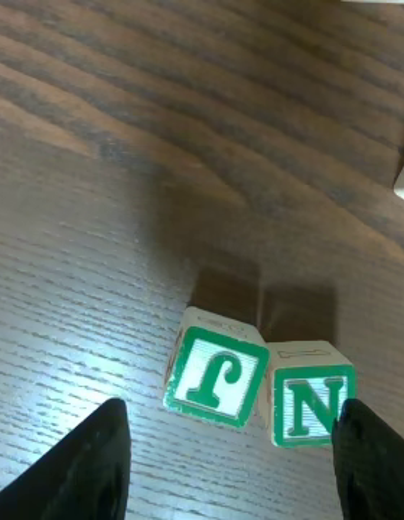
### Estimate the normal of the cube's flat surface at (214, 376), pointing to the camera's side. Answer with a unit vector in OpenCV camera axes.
(0.03, 0.12, -0.99)

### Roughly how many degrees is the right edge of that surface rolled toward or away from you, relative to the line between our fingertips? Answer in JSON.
{"direction": "away", "degrees": 5}

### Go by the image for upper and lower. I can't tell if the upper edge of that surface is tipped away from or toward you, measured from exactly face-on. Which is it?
Toward

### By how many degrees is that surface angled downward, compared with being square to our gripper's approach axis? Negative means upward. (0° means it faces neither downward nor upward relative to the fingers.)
-19

